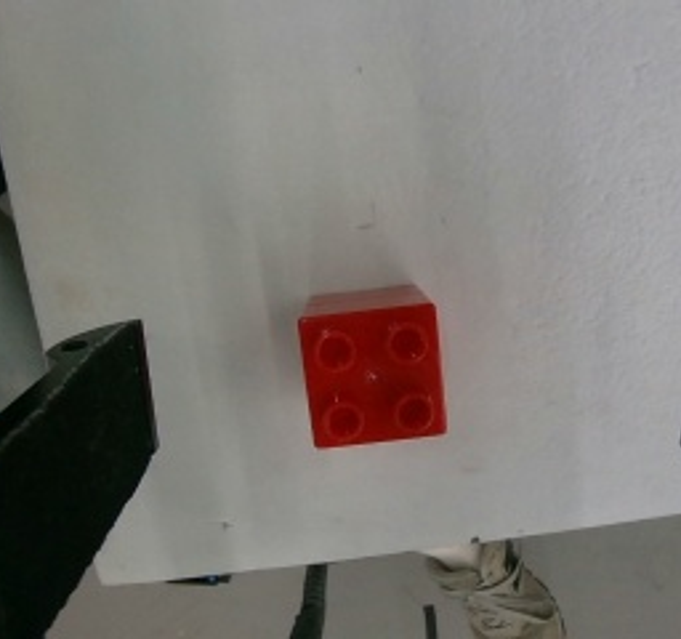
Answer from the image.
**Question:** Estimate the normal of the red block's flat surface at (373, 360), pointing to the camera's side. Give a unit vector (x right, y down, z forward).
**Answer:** (0.04, 0.12, -0.99)

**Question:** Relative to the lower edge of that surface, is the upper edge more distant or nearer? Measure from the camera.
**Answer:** nearer

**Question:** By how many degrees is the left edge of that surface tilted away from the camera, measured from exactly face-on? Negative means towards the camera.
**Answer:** -5

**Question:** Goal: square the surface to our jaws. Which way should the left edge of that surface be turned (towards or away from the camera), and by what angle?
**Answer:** turn it away from the camera by 3°

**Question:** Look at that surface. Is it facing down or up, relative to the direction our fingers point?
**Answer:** up

